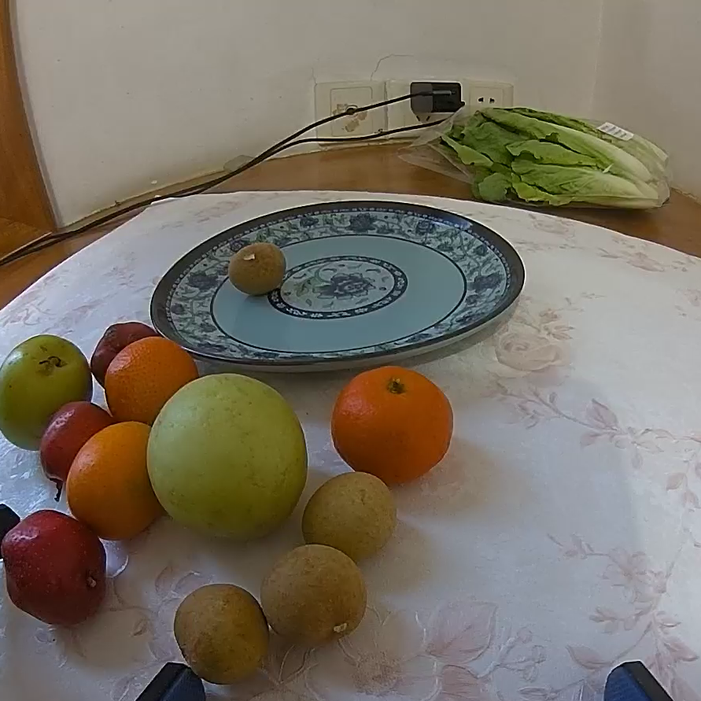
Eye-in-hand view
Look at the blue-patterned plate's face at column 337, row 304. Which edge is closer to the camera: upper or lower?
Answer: Lower
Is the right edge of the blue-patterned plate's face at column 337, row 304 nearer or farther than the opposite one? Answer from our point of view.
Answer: Nearer
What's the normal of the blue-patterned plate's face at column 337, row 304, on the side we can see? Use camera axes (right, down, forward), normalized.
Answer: [-0.07, -0.81, -0.58]
